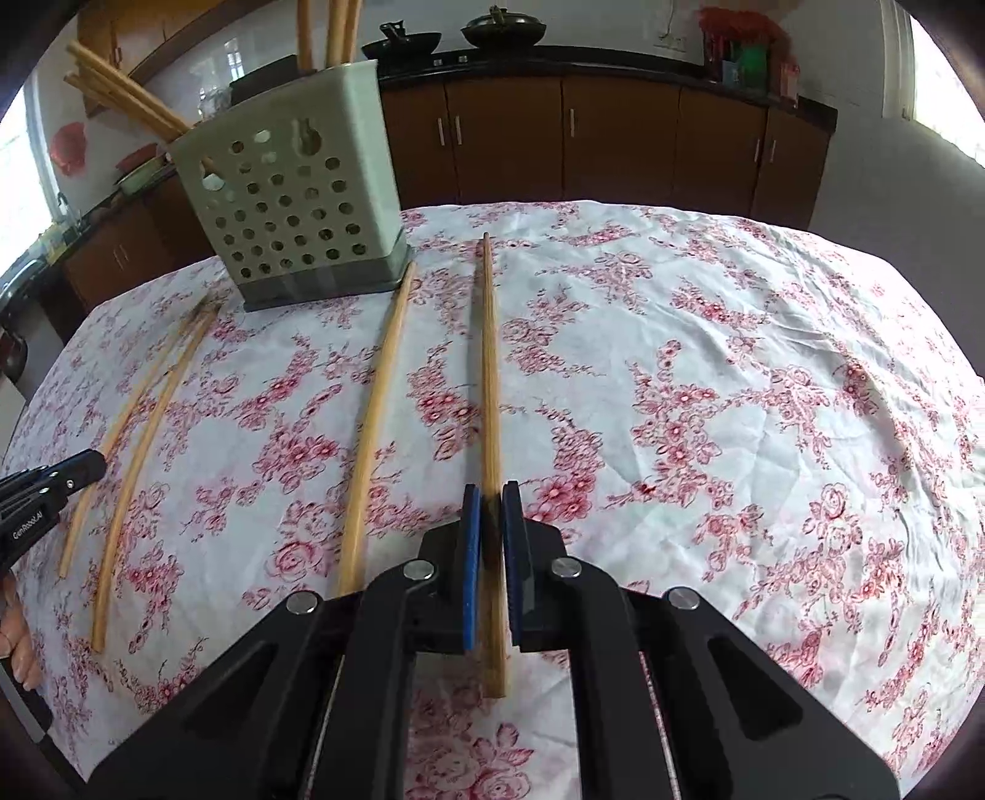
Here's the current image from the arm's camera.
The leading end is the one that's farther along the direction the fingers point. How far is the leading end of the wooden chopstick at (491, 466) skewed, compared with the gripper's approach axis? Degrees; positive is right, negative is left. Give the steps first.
Ends: upper (488, 232); lower (494, 697)
Axis, lower to upper (right, down, forward): x=-0.01, y=-0.76, z=0.64
Fingers: x=0.00, y=-0.26, z=0.97
Result: -1
